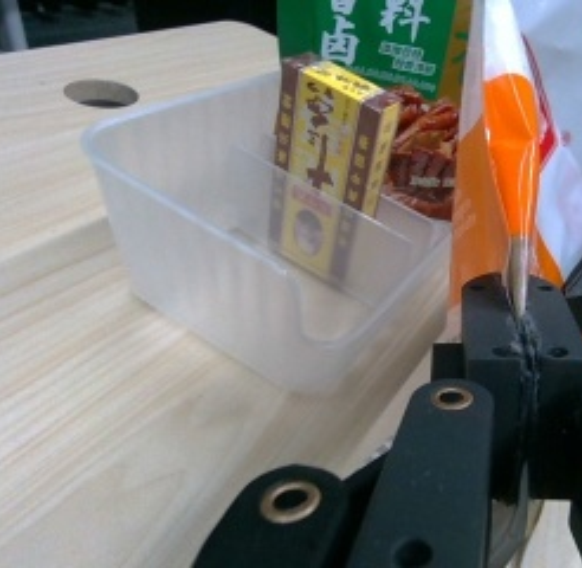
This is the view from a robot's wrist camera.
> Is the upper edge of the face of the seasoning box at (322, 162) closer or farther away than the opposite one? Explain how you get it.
Normal (right, down, forward): [-0.62, 0.49, -0.62]
Result: closer
